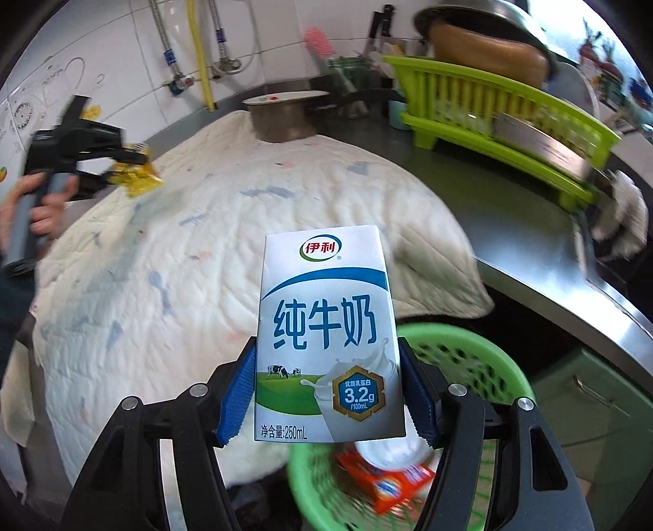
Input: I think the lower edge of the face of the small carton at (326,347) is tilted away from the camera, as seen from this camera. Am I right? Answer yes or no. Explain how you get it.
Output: Normal (right, down, forward): (-0.12, -0.56, -0.82)
Result: No
